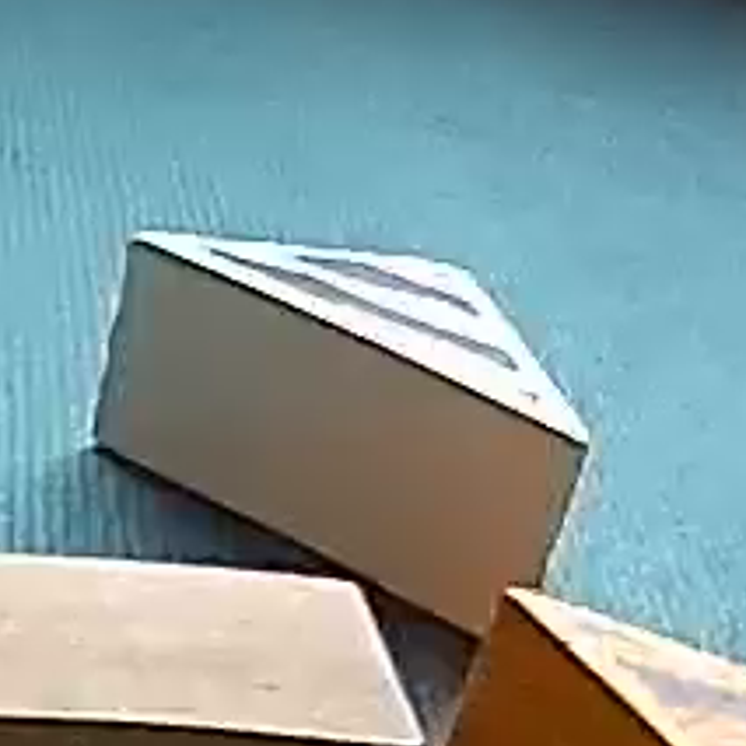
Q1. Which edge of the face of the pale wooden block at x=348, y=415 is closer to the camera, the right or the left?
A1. The right edge.

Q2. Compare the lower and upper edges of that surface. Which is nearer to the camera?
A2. The upper edge.

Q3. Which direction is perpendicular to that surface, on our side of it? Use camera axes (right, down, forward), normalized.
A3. x=-0.42, y=0.28, z=-0.86

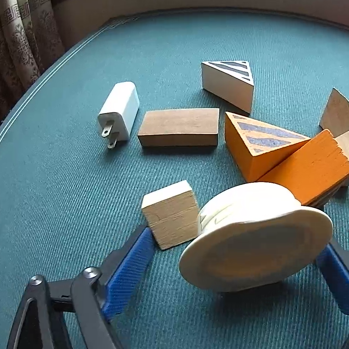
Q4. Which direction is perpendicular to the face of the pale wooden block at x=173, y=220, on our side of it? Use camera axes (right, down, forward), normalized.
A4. x=0.04, y=0.06, z=-1.00

